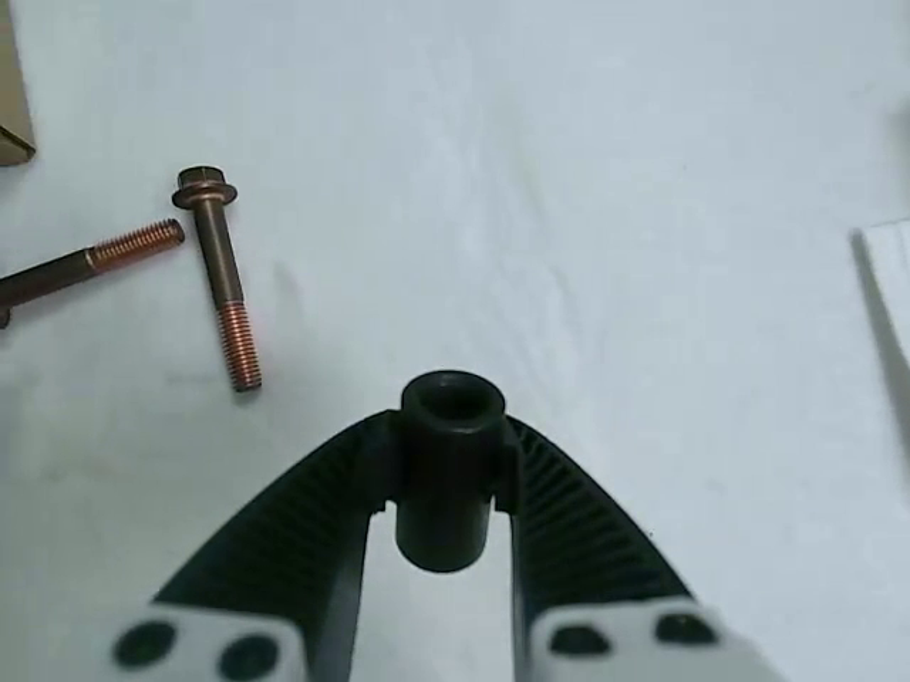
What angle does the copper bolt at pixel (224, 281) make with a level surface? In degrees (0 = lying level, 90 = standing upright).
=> 4 deg
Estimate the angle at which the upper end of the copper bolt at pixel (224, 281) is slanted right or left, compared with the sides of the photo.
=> 13 deg left
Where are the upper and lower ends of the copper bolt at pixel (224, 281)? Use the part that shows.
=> (197, 167) and (250, 390)
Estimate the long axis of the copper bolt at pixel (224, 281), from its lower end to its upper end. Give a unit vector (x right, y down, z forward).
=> [-0.24, -0.97, 0.01]
